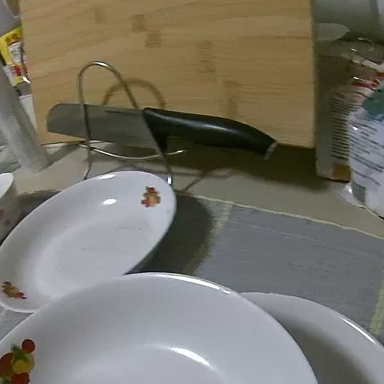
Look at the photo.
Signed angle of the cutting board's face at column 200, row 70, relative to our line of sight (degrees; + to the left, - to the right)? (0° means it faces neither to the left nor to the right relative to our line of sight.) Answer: 30
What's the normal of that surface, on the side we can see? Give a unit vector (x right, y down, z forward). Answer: (-0.52, 0.26, -0.81)
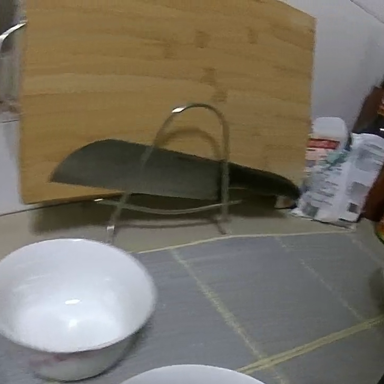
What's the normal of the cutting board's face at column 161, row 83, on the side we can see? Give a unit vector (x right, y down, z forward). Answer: (0.58, 0.12, -0.80)
